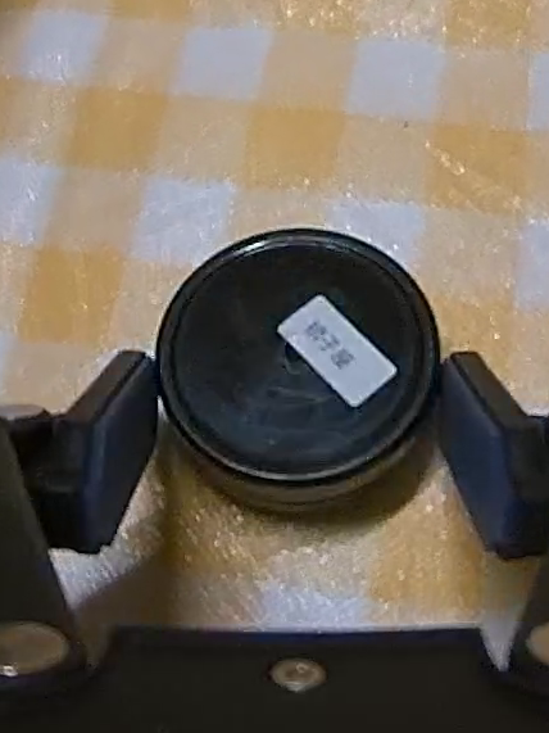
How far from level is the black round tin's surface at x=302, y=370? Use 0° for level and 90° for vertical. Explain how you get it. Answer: Normal (right, down, forward): x=-0.10, y=-0.27, z=-0.96
Up: x=-0.12, y=-0.18, z=-0.98
Result: 5°
